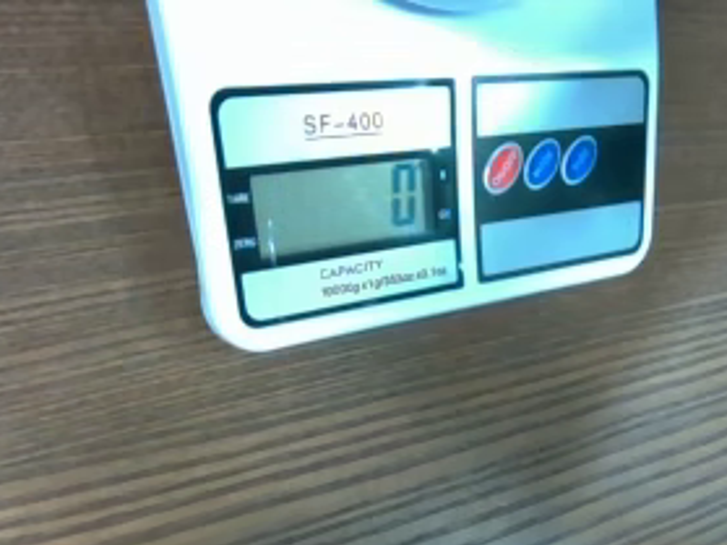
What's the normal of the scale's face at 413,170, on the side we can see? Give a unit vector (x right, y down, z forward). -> (0.48, 0.11, -0.87)
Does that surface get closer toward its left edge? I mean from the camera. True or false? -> true
